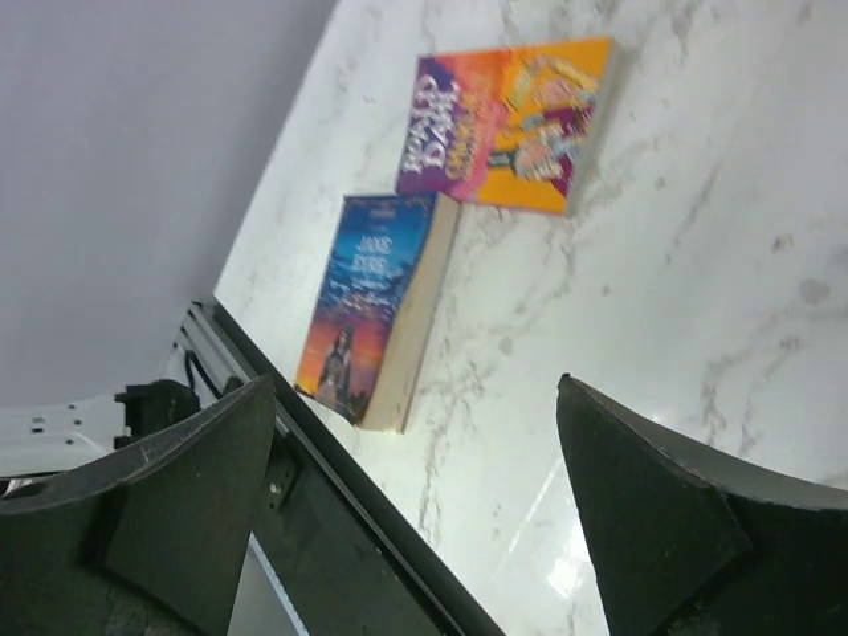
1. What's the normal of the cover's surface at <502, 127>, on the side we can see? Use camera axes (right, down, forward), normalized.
x=-0.70, y=-0.08, z=-0.71
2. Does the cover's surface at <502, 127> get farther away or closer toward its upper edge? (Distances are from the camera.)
farther away
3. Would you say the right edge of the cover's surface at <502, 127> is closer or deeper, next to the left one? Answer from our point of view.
closer
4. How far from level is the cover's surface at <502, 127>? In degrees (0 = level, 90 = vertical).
8 deg
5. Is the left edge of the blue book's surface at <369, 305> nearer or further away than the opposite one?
further away
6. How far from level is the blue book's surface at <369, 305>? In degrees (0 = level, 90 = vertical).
5 deg
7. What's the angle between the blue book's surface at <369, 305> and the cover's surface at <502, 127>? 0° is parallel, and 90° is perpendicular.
9 deg
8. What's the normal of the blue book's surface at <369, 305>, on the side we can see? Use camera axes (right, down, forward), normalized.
x=-0.72, y=-0.23, z=-0.65
